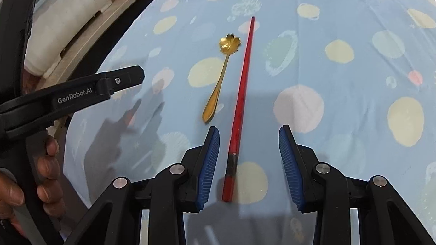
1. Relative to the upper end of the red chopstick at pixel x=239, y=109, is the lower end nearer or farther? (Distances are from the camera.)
Nearer.
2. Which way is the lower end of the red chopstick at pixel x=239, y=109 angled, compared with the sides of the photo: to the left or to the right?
Left.
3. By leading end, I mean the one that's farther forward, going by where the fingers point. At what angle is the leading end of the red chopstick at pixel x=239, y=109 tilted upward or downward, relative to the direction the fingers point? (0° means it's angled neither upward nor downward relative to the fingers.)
36° up.
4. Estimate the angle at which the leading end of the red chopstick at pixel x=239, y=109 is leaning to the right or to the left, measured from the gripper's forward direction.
7° right.
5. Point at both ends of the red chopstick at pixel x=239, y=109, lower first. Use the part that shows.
x=226, y=202 and x=253, y=16
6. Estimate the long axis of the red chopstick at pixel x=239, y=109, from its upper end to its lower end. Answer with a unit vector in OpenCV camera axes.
[-0.18, 0.88, -0.44]
